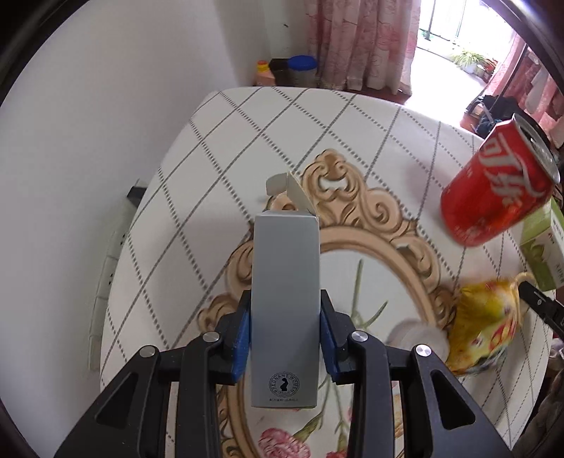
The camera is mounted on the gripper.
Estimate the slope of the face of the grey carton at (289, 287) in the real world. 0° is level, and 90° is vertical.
11 degrees
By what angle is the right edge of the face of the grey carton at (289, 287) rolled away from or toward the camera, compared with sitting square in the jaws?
4 degrees away from the camera
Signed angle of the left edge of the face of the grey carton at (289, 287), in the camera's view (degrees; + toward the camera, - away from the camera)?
7
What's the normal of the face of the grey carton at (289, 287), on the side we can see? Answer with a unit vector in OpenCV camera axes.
[0.08, -0.30, -0.95]
